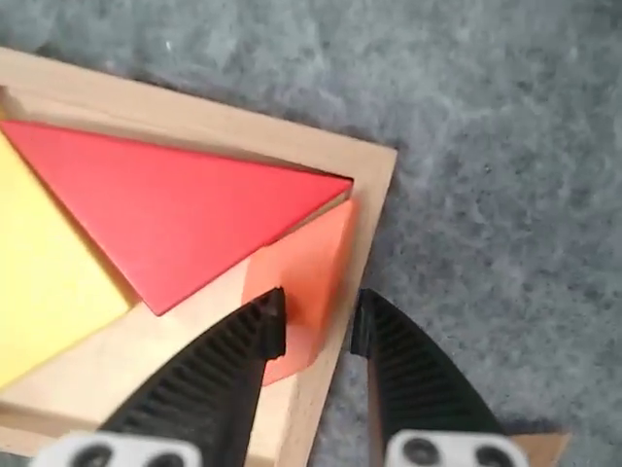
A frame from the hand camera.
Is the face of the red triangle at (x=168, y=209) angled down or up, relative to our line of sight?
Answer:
Down.
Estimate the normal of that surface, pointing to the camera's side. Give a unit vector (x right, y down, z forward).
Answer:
[0.00, 0.24, -0.97]
